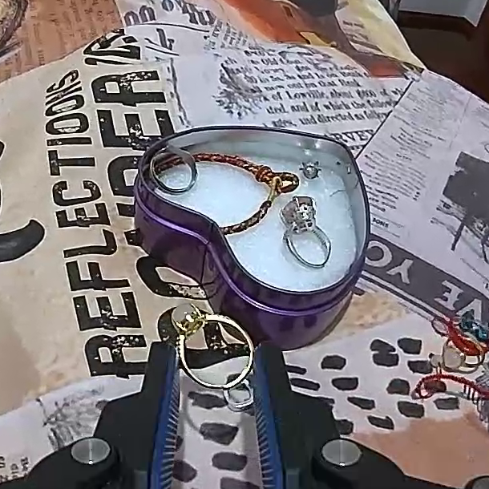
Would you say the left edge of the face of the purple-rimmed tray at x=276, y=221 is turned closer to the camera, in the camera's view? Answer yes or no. yes
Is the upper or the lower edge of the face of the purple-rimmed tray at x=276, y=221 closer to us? the lower edge
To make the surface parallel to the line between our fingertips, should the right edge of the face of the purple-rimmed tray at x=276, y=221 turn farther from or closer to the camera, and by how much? turn it closer to the camera by 2 degrees
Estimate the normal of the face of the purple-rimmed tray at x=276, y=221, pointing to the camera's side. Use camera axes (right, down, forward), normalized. [0.09, -0.65, -0.76]
